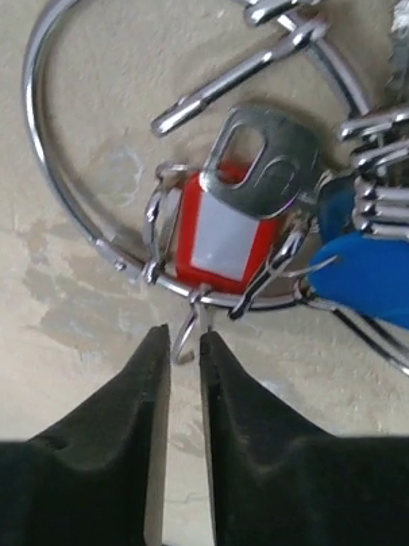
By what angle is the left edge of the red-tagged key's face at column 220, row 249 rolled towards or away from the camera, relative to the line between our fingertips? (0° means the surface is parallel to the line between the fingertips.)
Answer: 23 deg away from the camera
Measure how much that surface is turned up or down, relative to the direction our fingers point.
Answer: 0 deg
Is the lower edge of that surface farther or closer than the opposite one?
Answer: Farther
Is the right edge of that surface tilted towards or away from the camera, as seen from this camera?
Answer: Towards the camera
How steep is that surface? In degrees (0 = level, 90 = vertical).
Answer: 1 deg
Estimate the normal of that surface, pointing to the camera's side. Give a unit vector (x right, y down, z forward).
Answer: (-0.36, 0.72, -0.59)
